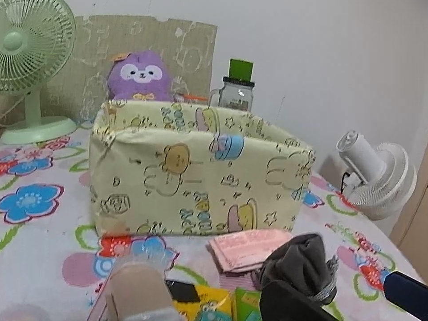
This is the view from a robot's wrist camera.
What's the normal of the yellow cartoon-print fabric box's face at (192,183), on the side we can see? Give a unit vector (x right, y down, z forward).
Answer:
[0.32, 0.40, -0.86]
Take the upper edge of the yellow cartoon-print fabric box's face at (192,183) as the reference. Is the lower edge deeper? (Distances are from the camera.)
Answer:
yep
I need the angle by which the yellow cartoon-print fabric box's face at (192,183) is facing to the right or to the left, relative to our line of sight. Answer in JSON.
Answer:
{"direction": "right", "degrees": 17}
